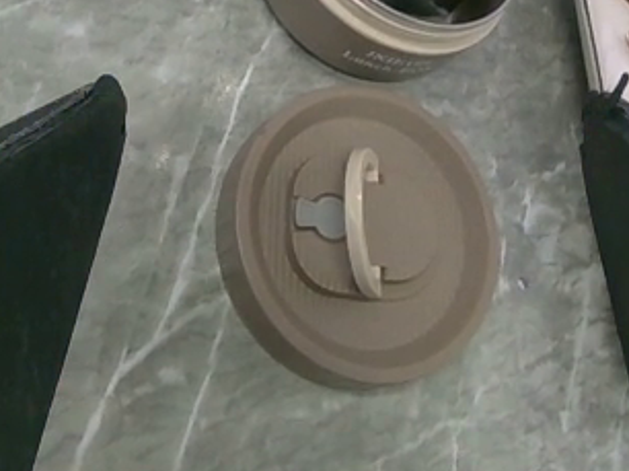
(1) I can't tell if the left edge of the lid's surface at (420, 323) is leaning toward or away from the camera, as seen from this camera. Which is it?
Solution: Toward the camera.
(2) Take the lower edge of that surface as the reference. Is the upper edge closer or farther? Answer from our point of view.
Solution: Farther.
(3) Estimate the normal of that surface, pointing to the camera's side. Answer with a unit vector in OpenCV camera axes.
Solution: [0.41, -0.21, -0.89]
